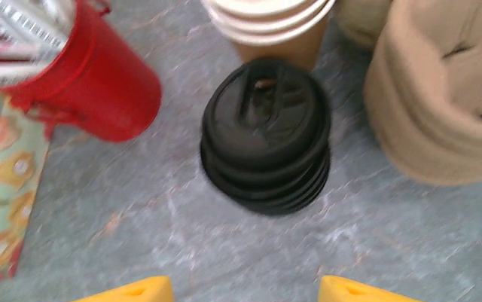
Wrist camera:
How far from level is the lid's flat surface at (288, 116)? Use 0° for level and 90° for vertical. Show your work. Normal (right, down, forward): x=-0.23, y=-0.35, z=-0.91
Up: x=-0.20, y=-0.28, z=-0.94
Result: 4°
